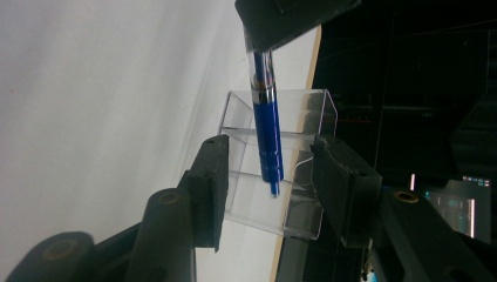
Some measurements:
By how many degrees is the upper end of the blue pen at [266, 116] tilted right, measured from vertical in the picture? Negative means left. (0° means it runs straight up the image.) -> -6
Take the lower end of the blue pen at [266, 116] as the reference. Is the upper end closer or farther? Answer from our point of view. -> Closer
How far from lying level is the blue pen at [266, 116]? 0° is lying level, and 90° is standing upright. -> 2°
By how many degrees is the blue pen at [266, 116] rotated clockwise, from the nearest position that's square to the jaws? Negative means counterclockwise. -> -8
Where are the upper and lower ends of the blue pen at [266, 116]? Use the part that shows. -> [257, 31] and [275, 196]
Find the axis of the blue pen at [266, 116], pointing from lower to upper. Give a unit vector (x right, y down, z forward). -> [-0.13, -0.94, -0.30]
